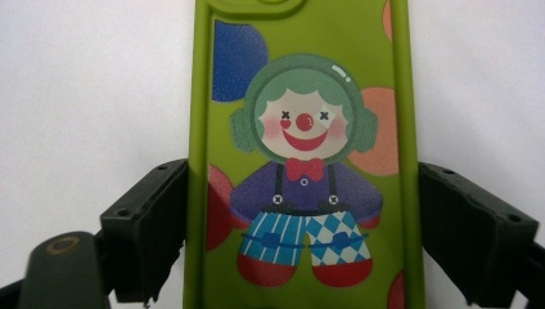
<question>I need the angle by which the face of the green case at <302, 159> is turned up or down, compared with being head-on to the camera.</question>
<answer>7 degrees up</answer>
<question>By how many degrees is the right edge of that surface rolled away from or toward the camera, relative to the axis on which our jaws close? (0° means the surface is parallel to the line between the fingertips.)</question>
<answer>1 degree toward</answer>
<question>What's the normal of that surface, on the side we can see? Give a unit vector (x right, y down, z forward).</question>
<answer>(-0.01, -0.13, -0.99)</answer>
